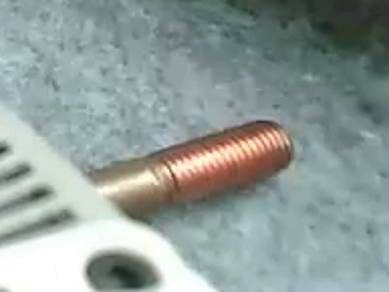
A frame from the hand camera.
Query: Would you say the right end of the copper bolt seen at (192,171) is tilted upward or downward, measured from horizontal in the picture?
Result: up
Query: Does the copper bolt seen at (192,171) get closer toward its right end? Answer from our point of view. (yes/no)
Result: no
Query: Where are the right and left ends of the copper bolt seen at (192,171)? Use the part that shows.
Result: (291,142) and (98,198)
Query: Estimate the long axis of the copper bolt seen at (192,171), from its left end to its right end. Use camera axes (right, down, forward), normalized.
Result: (0.82, -0.28, 0.50)
